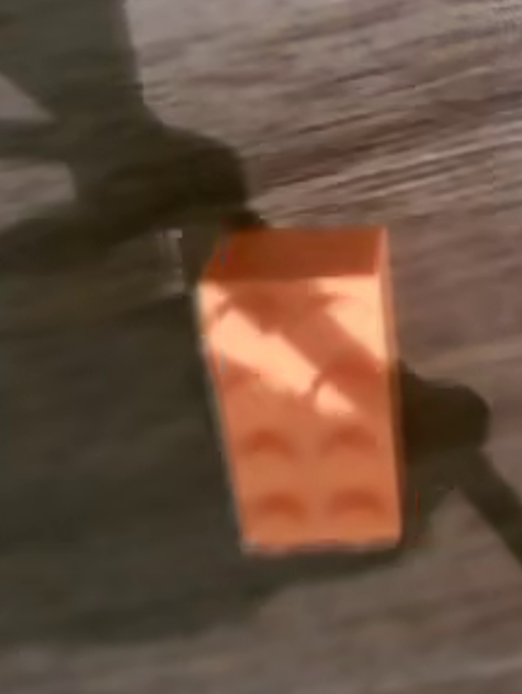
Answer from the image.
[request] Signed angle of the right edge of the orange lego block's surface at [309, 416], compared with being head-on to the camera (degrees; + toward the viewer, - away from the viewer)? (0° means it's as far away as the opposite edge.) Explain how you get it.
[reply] Normal (right, down, forward): [-0.13, 0.52, -0.85]
Result: 5
